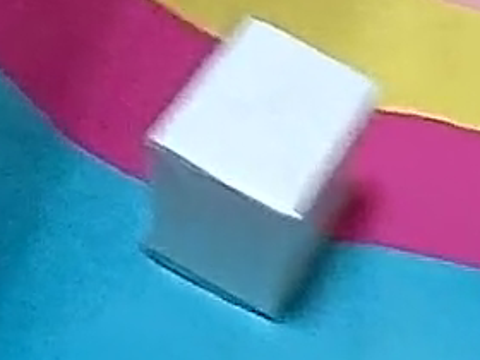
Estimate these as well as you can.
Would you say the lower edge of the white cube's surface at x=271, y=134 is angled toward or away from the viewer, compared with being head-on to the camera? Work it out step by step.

Normal (right, down, forward): x=0.07, y=-0.51, z=-0.86
Result: Toward

